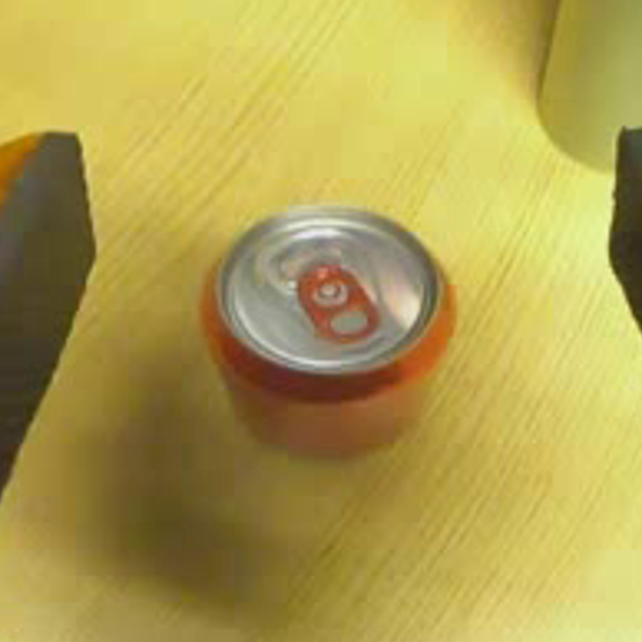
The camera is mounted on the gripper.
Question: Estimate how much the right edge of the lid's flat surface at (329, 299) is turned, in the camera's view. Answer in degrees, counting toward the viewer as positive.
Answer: -1

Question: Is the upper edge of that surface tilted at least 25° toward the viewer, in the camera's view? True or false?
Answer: false

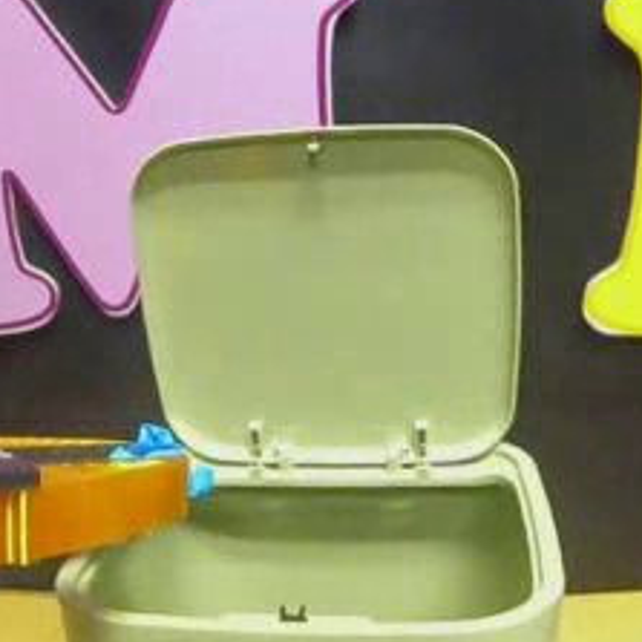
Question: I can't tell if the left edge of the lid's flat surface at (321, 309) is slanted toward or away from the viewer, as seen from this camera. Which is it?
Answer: away from the viewer

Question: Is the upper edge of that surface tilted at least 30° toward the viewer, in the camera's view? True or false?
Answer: false

